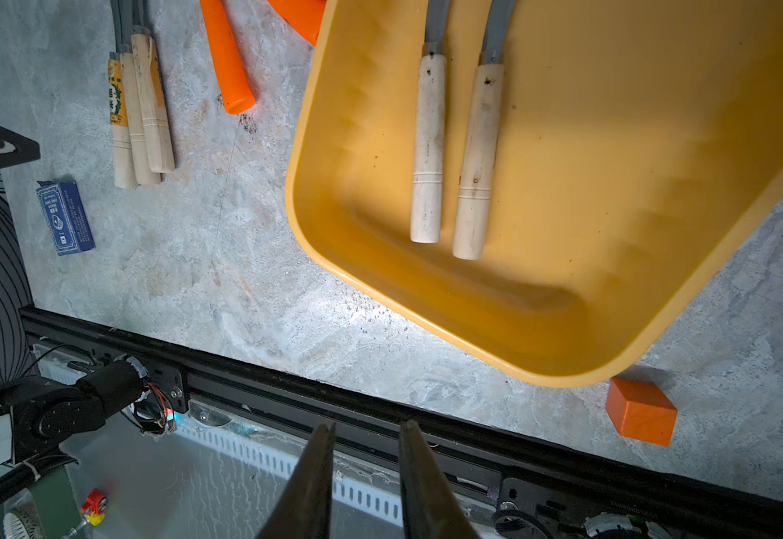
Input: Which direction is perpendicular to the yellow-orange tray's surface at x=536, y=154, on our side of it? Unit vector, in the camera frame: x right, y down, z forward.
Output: x=-0.24, y=0.24, z=-0.94
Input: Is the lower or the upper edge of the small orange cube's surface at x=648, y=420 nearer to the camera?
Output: Upper.
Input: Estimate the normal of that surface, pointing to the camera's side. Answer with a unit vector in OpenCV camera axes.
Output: x=-0.26, y=0.23, z=-0.94
